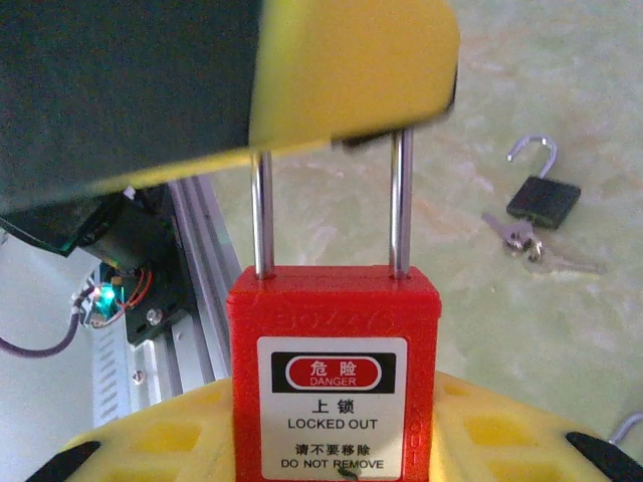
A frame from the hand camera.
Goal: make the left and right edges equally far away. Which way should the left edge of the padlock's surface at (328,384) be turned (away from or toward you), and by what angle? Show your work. Normal (right, down, forward): x=-0.03, y=0.16, z=-0.99
Result: Turn it 1° toward me
